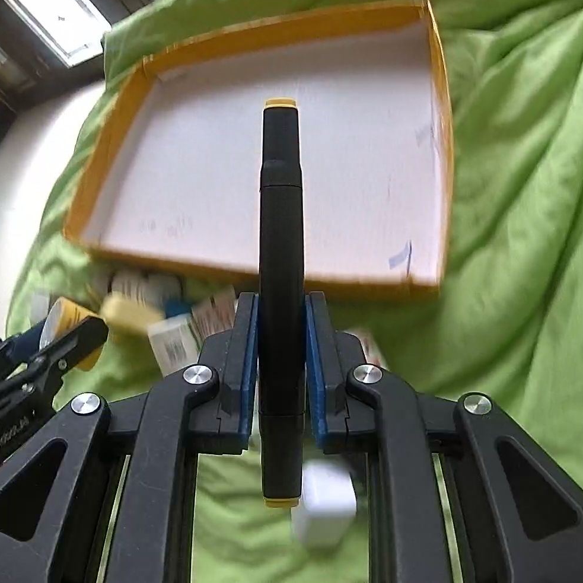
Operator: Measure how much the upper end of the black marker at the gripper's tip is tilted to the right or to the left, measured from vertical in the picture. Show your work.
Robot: Ends: upper x=280, y=99; lower x=282, y=506
Result: 0°
